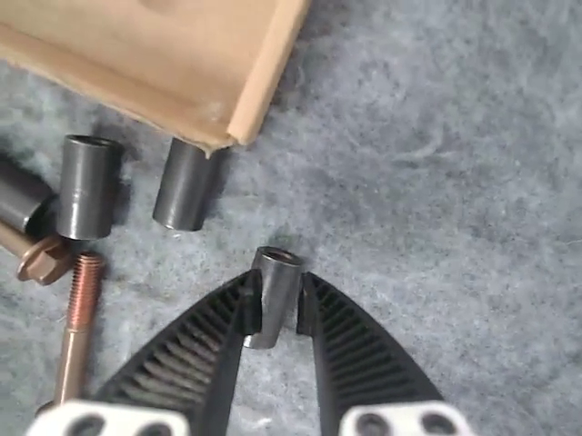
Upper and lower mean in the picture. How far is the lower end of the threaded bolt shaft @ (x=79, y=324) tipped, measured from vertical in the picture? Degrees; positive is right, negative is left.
-10

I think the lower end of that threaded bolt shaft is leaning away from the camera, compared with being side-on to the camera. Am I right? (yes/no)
Yes.

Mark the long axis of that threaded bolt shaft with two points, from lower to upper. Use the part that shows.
(x=66, y=404) and (x=92, y=252)

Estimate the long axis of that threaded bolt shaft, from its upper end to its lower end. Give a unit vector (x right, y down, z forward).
x=-0.23, y=0.97, z=0.12

